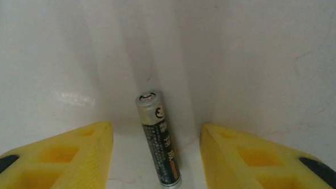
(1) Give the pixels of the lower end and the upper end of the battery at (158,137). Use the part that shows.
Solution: (172,188) and (145,92)
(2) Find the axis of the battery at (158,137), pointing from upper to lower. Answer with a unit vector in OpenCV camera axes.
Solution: x=0.22, y=0.89, z=0.40
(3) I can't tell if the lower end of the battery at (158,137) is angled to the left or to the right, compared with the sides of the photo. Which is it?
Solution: right
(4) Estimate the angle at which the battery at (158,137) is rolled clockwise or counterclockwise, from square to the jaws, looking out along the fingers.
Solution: 15 degrees CCW
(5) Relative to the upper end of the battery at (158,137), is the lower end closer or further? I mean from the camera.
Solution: further
